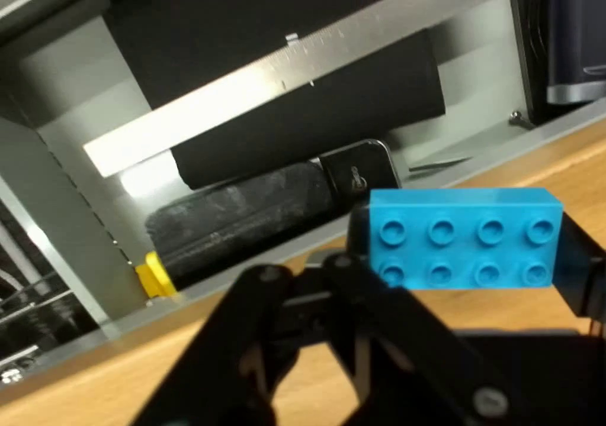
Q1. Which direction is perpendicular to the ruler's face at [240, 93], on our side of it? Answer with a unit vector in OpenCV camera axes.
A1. x=-0.16, y=0.34, z=-0.93

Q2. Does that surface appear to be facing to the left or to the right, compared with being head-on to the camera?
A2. Left.

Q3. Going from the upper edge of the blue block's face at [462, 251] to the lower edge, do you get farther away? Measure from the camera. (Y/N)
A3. Y

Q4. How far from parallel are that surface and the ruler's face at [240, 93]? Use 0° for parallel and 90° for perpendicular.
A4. 6°.

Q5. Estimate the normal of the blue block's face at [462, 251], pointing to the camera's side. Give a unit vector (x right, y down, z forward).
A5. x=-0.16, y=0.24, z=-0.96

